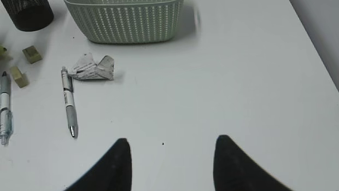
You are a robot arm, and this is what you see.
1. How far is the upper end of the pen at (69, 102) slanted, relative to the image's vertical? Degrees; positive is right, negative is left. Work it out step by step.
Ends: upper (64, 66); lower (74, 137)
Result: -8
